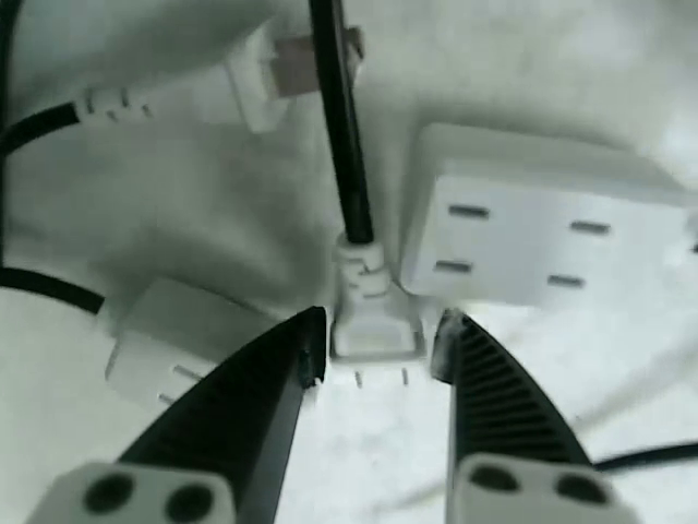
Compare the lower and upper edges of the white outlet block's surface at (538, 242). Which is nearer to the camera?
upper

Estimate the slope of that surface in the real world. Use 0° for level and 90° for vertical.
2°

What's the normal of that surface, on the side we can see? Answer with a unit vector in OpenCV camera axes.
(-0.08, 0.53, -0.84)

